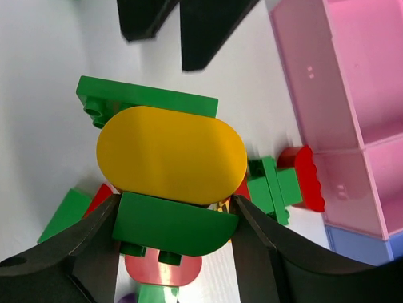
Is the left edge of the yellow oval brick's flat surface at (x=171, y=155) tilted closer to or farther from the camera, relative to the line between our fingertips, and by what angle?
1° closer.

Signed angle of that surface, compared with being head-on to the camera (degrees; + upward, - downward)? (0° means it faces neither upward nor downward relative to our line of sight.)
11

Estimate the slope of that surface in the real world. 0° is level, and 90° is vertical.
14°.

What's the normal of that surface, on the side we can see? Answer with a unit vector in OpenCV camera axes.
[0.08, -0.21, -0.97]

